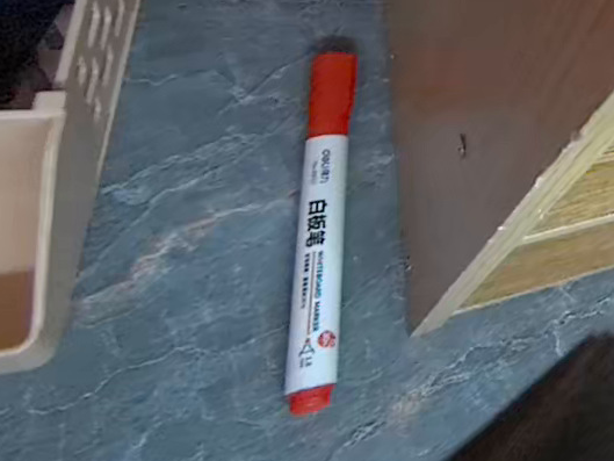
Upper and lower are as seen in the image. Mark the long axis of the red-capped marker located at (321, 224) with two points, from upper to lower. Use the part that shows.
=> (334, 51) and (306, 414)
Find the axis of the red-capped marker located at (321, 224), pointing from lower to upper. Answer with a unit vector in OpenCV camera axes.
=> [-0.03, -0.98, 0.21]
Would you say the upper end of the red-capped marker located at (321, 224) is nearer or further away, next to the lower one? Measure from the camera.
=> further away
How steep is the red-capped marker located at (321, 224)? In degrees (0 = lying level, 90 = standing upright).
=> 0°
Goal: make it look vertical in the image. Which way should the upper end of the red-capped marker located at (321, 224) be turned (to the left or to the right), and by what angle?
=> turn it left by 4°
